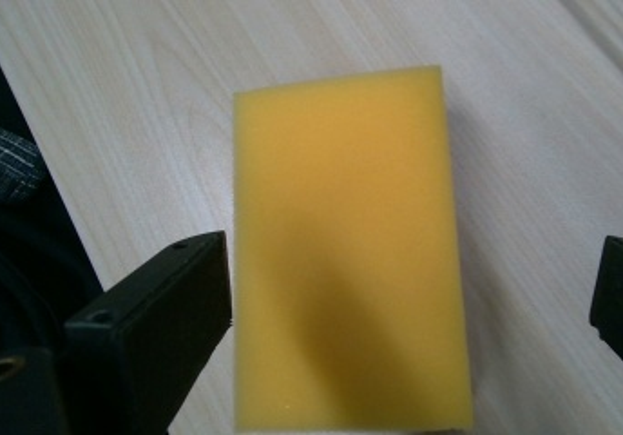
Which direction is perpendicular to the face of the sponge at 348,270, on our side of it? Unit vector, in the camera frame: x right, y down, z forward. (-0.28, -0.15, -0.95)
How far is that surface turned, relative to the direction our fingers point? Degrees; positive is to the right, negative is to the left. -9
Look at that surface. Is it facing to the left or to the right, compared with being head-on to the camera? Left.
